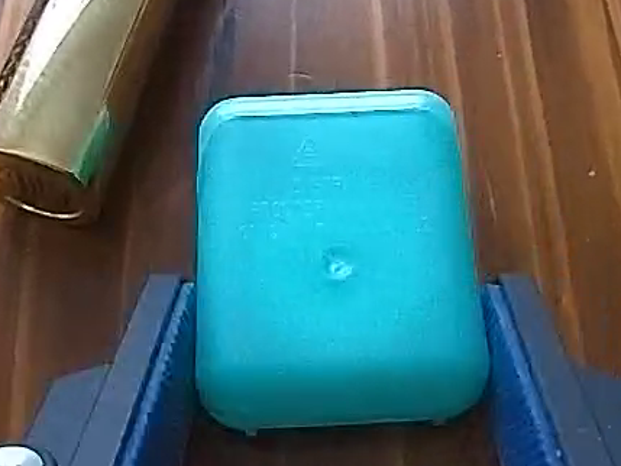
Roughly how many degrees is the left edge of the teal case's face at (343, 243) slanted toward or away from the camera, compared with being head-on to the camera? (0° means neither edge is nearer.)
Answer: away by 1°
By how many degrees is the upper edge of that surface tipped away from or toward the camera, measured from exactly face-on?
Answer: away by 25°
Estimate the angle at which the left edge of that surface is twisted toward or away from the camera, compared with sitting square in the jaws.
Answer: away by 2°
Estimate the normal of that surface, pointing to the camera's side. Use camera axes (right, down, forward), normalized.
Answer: [-0.05, -0.43, -0.90]
